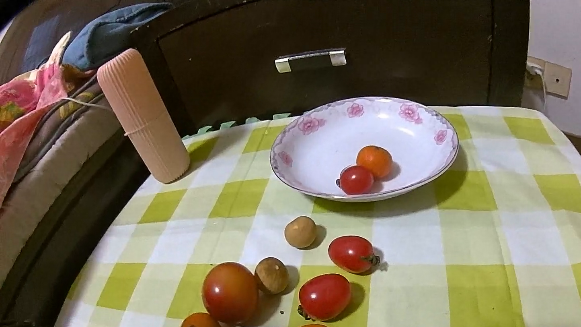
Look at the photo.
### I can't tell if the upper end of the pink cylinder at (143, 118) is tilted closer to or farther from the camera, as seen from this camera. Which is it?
Closer

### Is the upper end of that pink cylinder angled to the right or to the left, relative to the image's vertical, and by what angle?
Left by 28 degrees

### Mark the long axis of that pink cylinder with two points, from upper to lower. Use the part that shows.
(113, 57) and (178, 178)

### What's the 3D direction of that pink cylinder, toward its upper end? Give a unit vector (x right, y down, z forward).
[-0.24, -0.80, -0.55]

